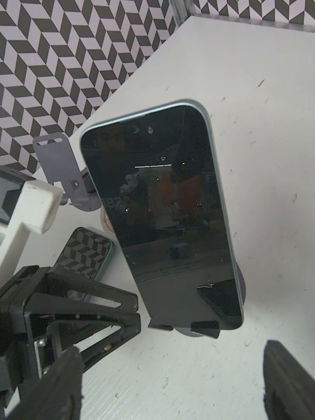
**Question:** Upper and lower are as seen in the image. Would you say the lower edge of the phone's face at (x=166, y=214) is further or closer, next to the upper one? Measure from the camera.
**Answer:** Further.

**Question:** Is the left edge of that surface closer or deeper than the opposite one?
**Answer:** Deeper.

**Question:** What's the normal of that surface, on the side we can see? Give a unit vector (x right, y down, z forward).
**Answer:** x=-0.23, y=0.53, z=-0.82

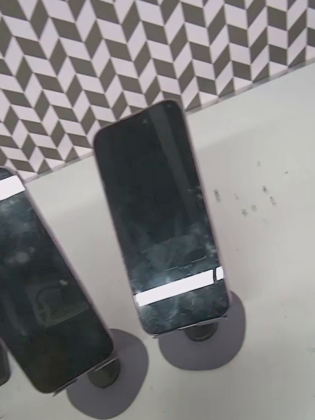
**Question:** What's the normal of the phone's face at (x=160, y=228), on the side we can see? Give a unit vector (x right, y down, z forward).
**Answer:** x=-0.22, y=-0.05, z=-0.97

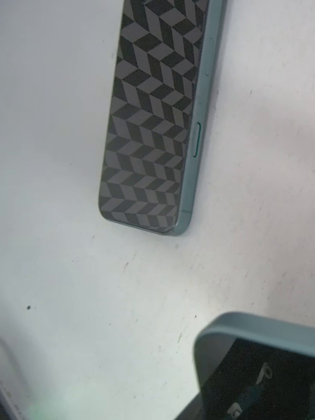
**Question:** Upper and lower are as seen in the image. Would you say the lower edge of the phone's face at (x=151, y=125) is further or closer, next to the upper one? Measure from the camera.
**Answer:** Closer.

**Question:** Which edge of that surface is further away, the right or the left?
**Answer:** Left.

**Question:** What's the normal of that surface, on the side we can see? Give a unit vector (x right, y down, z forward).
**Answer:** x=-0.74, y=-0.08, z=-0.67

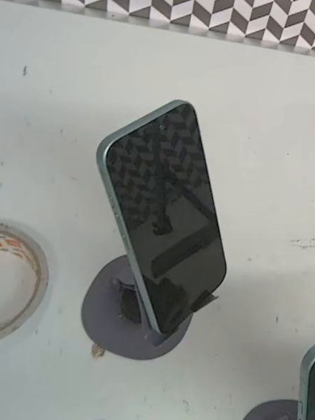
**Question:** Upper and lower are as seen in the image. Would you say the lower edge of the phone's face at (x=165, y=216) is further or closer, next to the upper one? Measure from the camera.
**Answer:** Further.

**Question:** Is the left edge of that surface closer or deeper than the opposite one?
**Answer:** Closer.

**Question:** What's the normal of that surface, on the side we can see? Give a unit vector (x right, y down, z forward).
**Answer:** x=0.65, y=0.28, z=-0.70

